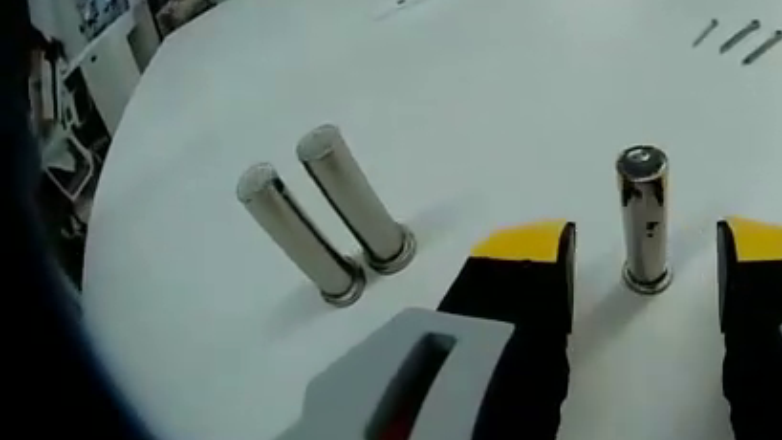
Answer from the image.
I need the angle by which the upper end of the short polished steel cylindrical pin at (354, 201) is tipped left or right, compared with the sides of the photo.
Left by 34 degrees.
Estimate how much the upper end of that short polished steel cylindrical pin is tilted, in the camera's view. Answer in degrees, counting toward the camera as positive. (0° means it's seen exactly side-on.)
39
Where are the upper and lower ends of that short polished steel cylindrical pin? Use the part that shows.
(312, 130) and (403, 267)
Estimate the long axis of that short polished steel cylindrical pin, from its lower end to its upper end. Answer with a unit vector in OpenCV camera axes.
[-0.41, -0.62, -0.67]
